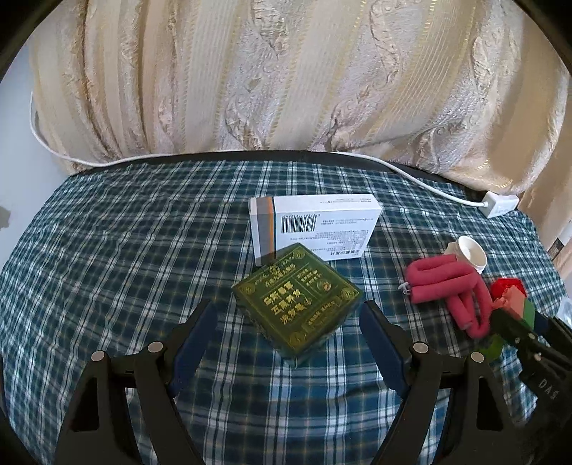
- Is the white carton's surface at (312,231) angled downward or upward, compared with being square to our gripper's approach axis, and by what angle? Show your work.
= Normal (right, down, forward): [0.12, 0.70, -0.70]
Fingers: [-0.01, -0.22, 0.98]
Result: Downward by 32°
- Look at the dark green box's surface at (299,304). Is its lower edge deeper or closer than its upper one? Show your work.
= Normal (right, down, forward): [0.00, -0.73, -0.68]
Result: Closer
